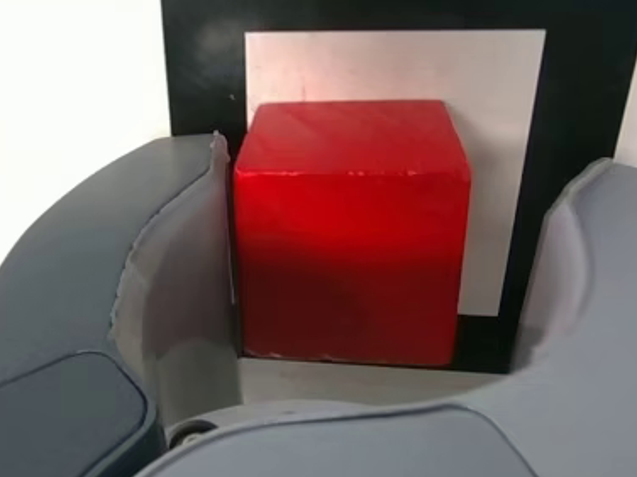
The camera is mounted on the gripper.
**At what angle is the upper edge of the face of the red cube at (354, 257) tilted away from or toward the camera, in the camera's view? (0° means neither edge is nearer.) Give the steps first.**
Normal (right, down, forward): [-0.02, 0.40, -0.92]
Result: Toward by 25 degrees.

